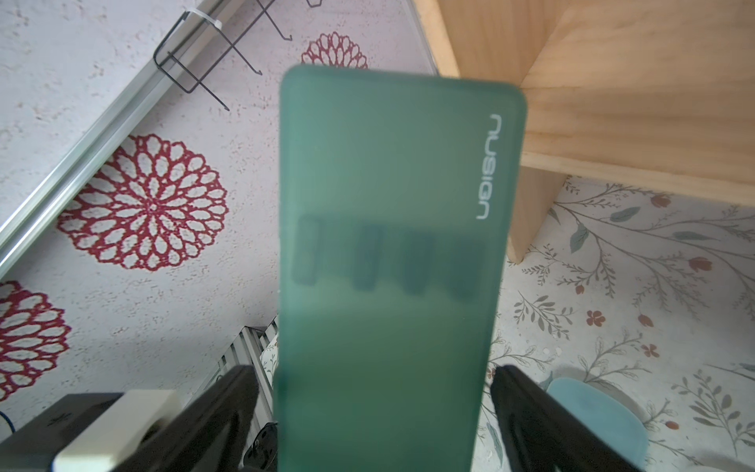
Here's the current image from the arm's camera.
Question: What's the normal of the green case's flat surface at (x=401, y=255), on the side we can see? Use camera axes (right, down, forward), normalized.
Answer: x=0.04, y=0.21, z=-0.98

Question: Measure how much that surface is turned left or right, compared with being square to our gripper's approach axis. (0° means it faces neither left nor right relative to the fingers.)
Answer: Right by 2°

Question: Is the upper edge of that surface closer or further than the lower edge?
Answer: Closer

